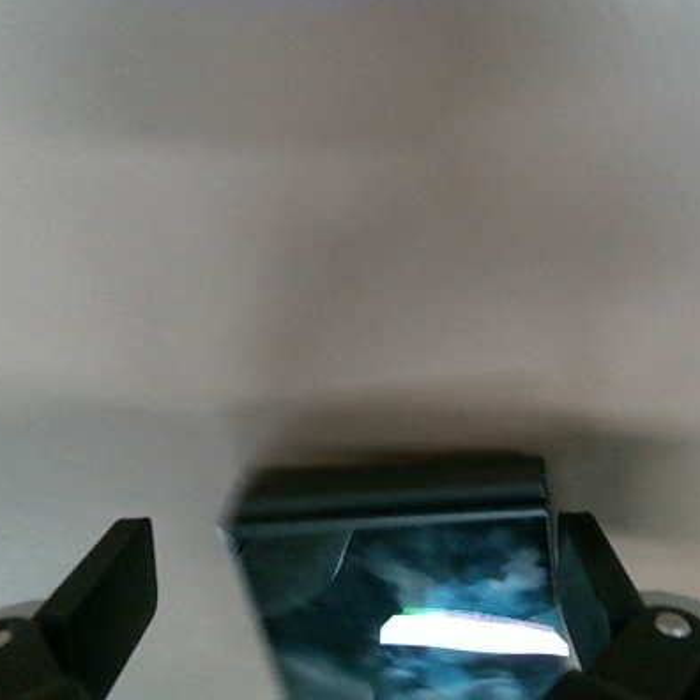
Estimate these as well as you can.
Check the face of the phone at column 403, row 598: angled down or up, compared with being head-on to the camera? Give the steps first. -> Normal (right, down, forward): (-0.15, 0.46, -0.88)
Result: Down
